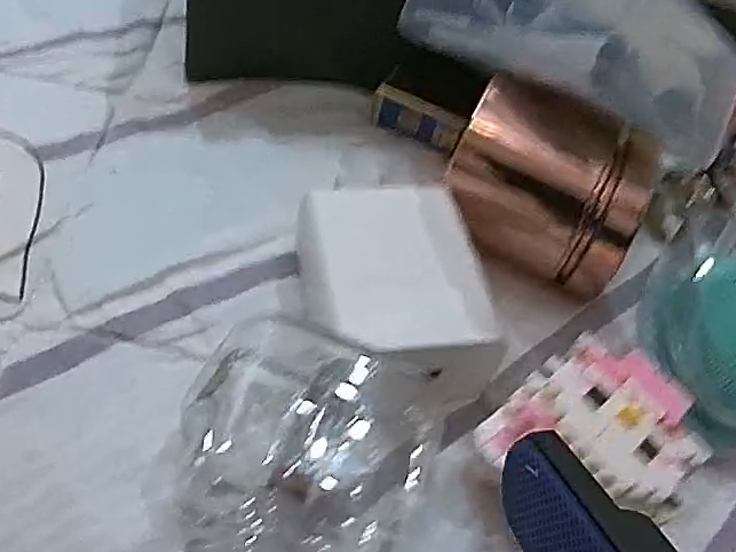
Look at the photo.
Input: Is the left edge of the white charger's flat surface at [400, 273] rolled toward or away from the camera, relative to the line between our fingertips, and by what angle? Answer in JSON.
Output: {"direction": "none", "degrees": 0}
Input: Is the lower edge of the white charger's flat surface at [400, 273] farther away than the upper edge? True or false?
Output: False.
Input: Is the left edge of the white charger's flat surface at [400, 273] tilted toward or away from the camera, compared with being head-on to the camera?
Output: Toward.
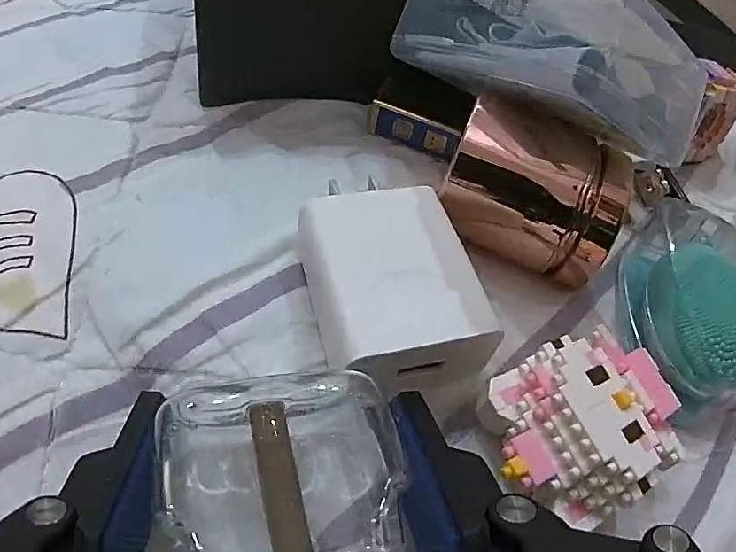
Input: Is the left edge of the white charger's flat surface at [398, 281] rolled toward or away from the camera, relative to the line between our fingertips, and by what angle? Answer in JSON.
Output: {"direction": "none", "degrees": 0}
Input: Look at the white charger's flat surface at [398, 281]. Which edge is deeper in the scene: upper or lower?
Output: The upper edge.
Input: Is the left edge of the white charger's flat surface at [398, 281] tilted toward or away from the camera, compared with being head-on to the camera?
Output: Toward.
